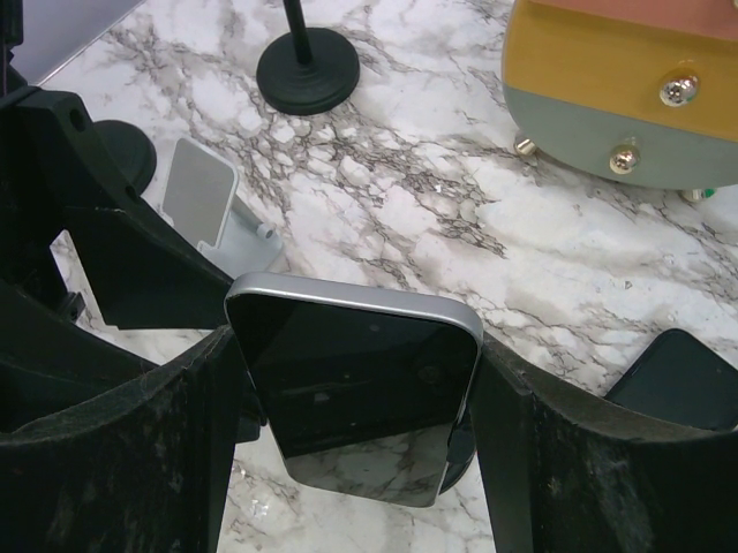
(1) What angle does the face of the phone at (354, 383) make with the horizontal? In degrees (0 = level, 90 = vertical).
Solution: 64 degrees
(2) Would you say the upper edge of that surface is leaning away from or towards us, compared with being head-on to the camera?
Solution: towards us
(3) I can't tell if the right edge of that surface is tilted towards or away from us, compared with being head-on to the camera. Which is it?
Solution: towards us
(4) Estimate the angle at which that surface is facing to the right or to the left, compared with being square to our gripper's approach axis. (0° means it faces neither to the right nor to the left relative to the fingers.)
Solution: to the left by 8 degrees
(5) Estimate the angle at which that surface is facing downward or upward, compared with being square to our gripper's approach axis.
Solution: upward by 6 degrees
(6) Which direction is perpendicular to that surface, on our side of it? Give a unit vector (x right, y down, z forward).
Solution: [-0.15, 0.68, -0.72]
